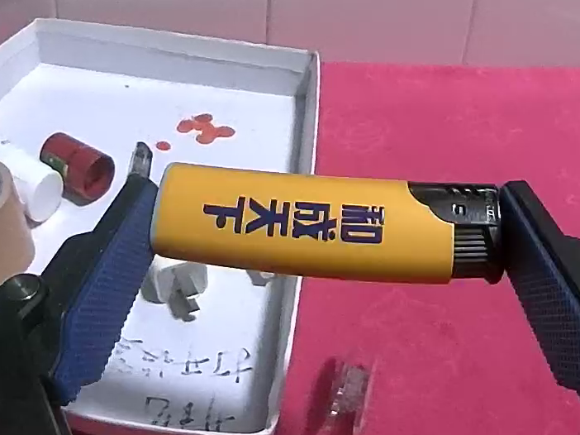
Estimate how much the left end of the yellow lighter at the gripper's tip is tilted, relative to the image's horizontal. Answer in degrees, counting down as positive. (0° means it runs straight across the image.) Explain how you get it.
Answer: Ends: left (155, 206); right (503, 237)
Result: -5
